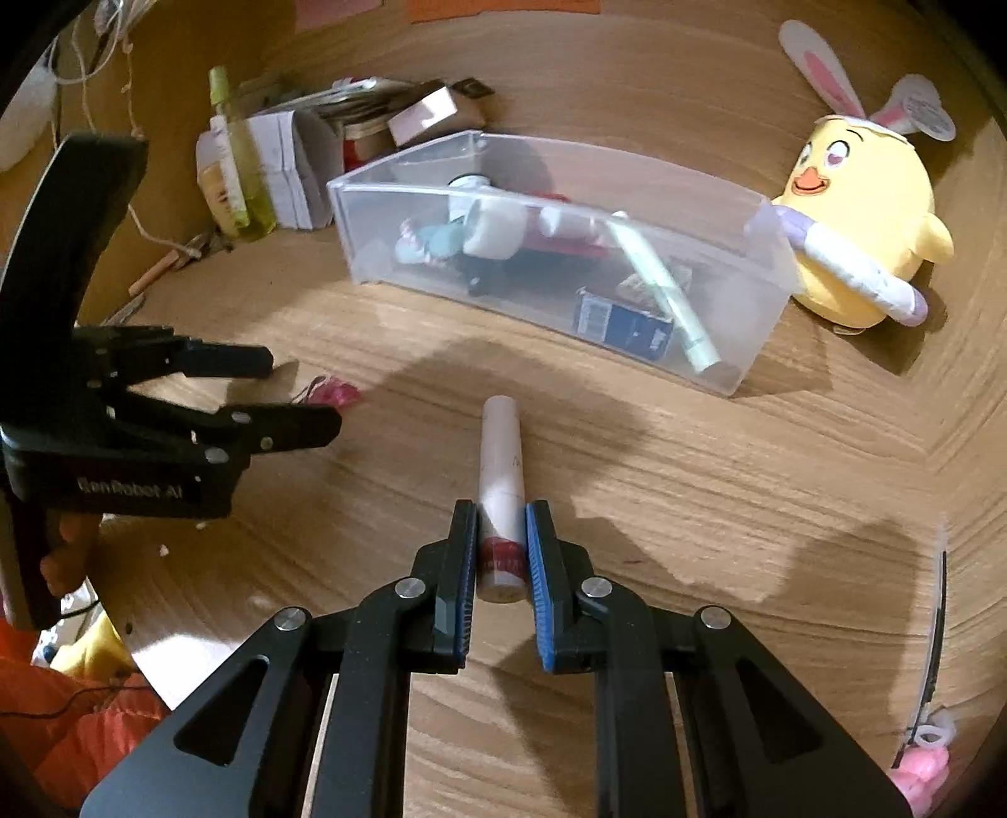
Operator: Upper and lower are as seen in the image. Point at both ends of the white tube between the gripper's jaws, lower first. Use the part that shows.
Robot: <504, 602> and <500, 396>
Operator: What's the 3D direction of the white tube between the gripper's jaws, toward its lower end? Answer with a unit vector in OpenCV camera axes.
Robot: x=0.02, y=0.57, z=-0.82
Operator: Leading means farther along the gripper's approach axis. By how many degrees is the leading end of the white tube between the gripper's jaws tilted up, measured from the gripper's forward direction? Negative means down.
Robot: 21
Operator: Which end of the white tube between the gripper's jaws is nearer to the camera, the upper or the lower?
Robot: Lower.
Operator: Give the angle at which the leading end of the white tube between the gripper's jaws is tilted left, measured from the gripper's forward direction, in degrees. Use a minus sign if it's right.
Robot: 0
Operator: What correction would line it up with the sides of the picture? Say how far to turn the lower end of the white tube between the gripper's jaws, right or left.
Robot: Turn it 1° left.
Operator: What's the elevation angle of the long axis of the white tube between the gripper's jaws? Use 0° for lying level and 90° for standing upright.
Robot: 15°.
